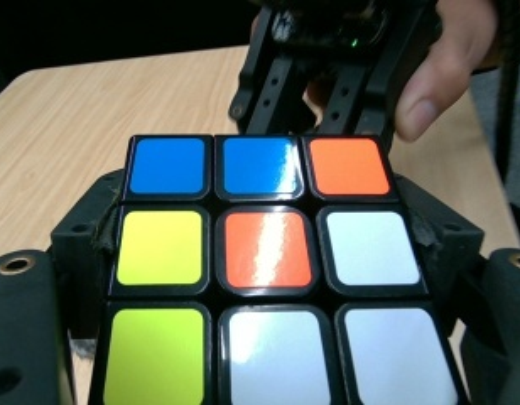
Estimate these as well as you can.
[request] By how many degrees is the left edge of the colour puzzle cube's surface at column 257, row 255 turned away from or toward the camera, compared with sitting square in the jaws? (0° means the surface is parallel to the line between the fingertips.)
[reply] Away by 1 degree.
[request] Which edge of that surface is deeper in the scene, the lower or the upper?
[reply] Upper.
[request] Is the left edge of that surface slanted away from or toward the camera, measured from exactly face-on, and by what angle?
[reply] Toward by 4 degrees.
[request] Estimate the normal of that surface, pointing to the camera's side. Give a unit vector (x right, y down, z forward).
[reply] [0.07, -0.55, -0.83]
